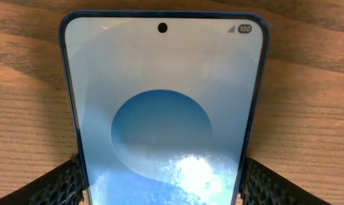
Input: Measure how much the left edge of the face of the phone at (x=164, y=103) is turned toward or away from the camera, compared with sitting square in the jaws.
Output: away by 1°
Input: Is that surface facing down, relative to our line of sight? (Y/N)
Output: Y
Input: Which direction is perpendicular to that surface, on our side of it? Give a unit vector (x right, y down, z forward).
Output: (0.02, 0.35, -0.93)
